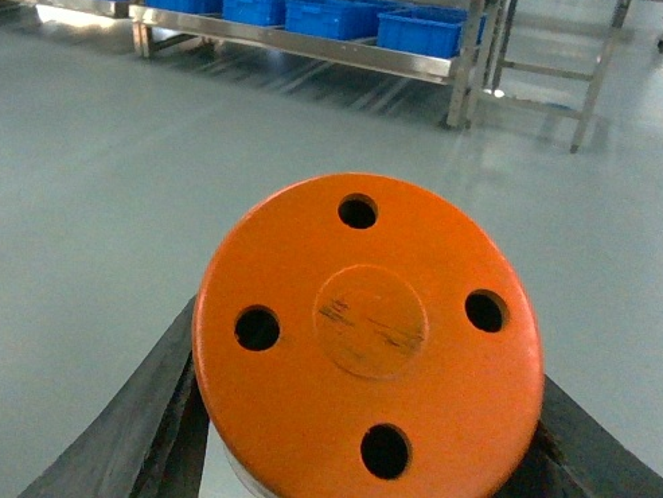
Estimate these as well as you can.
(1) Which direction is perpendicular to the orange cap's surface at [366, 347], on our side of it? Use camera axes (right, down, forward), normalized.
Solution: (0.10, -0.25, -0.96)
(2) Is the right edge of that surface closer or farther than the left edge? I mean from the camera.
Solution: Farther.
